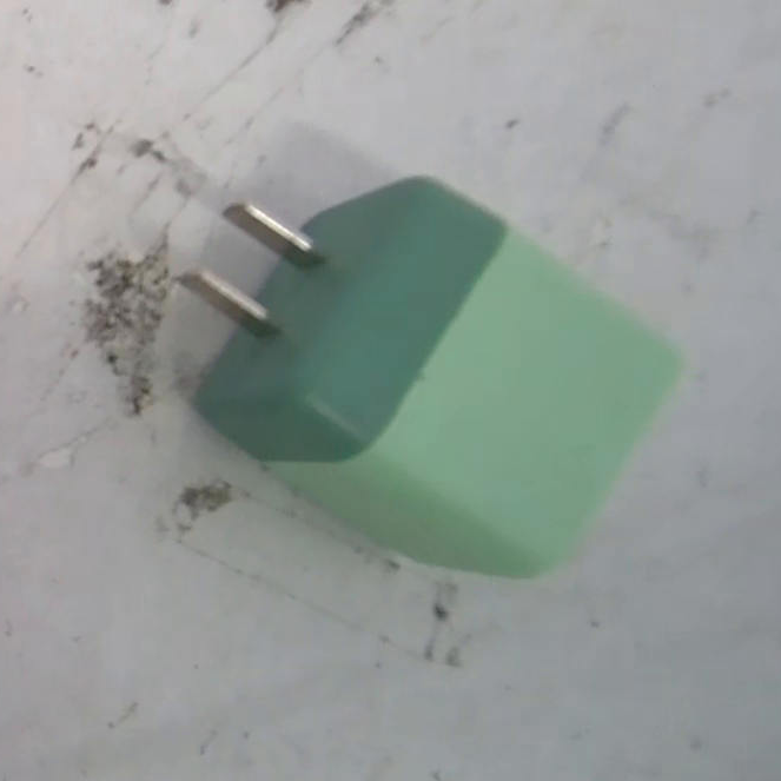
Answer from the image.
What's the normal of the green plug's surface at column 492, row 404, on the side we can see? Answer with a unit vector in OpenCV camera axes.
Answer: (0.63, -0.03, -0.78)
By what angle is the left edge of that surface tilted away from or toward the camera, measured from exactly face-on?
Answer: toward by 43°
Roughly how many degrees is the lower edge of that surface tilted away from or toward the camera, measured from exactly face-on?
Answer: toward by 1°
